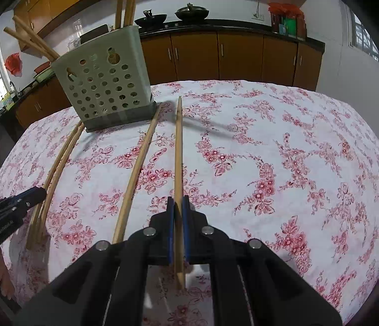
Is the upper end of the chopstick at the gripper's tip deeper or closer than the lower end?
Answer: deeper
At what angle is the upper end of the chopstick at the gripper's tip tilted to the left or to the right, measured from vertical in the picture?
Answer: 0°
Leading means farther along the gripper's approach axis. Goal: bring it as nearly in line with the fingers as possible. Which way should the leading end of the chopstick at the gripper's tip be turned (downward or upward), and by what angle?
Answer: turn it down by 35°
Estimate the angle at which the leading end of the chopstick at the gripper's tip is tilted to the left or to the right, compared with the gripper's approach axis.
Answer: 0°
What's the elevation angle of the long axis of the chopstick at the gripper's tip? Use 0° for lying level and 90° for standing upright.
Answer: 0°
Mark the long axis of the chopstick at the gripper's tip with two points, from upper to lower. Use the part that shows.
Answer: <178, 96> and <178, 289>
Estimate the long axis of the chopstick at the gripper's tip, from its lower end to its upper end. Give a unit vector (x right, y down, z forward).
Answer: (-0.04, -0.76, 0.65)
